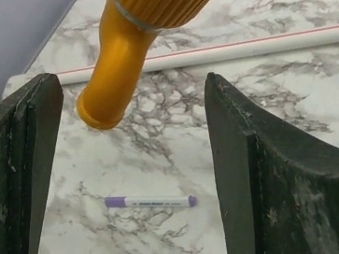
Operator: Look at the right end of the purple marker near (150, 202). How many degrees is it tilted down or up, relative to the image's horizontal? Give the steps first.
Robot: Ends: right (197, 202); left (104, 201)
Result: 0°
